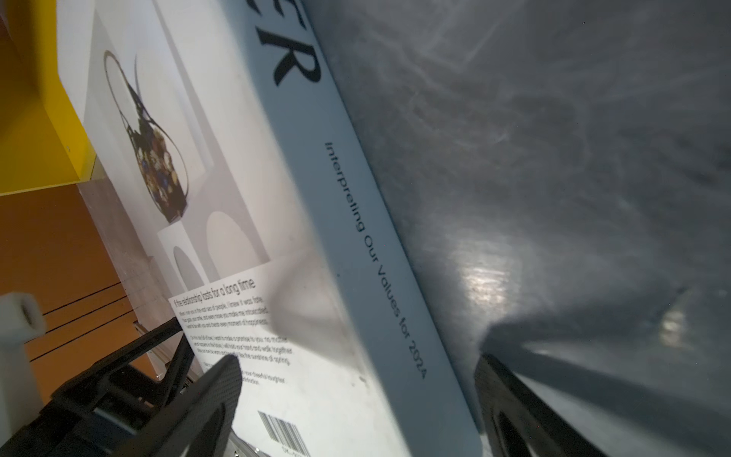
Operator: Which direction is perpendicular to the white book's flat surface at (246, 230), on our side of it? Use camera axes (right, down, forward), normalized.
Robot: x=-0.53, y=0.33, z=-0.78
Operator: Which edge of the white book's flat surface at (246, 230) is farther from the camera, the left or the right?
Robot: left
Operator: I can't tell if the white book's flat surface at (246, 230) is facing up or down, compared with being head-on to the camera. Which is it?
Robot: down
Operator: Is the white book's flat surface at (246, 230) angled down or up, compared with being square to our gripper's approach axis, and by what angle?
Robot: up by 4°
